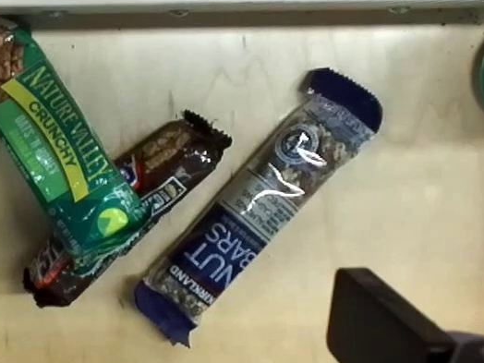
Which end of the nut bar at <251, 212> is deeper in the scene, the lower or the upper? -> The upper end
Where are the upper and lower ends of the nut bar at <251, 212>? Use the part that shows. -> <359, 85> and <152, 326>
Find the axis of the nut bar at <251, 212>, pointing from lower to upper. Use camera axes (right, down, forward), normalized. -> [0.62, -0.76, 0.19]
